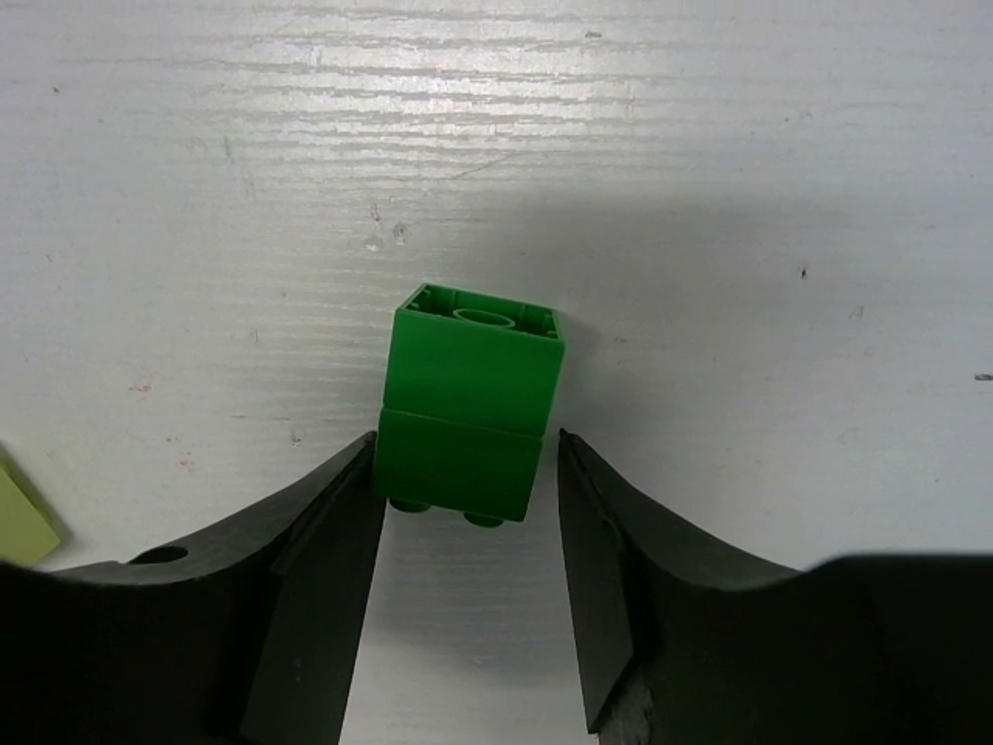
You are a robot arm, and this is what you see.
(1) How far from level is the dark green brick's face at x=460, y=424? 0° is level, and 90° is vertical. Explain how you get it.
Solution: Normal (right, down, forward): (-0.02, 0.27, -0.96)
Up: (-0.04, 0.28, -0.96)
Result: 1°.
